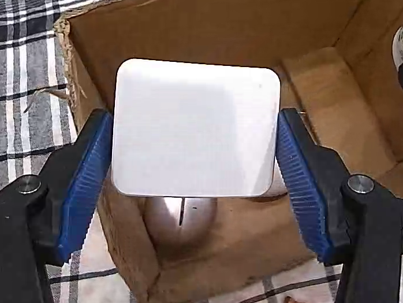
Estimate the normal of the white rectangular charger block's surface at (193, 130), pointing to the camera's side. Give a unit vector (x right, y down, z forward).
x=0.17, y=0.23, z=-0.96
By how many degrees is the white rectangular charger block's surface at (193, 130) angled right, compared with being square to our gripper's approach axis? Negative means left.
8
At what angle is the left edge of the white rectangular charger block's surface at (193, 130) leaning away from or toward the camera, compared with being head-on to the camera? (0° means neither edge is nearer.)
Toward the camera by 9 degrees.
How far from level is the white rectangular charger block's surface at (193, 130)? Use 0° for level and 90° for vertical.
28 degrees.
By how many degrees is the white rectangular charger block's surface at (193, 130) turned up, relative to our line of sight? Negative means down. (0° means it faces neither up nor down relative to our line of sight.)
-10
